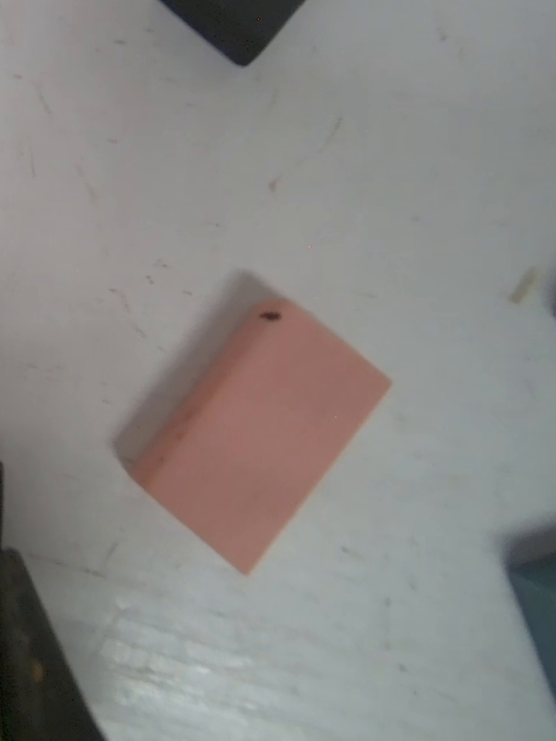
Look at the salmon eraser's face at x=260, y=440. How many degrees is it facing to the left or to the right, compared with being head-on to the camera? 28° to the right.
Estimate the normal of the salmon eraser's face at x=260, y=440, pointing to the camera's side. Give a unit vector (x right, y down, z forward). (0.50, 0.08, -0.86)
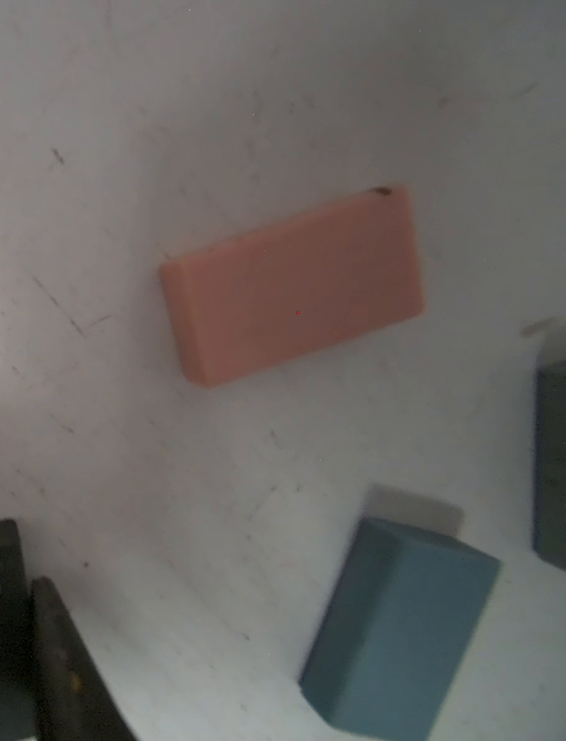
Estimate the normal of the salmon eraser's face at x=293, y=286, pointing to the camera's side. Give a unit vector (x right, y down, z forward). (0.58, 0.18, -0.80)
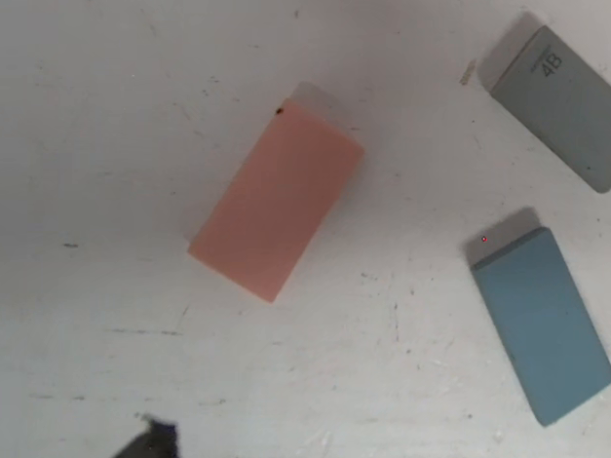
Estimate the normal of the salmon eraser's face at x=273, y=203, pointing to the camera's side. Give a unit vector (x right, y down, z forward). (-0.04, 0.08, -1.00)
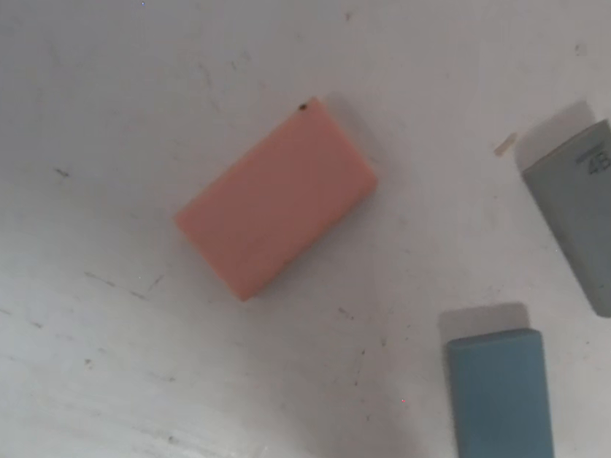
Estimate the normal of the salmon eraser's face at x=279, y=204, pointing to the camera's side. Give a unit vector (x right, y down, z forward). (-0.06, -0.03, -1.00)
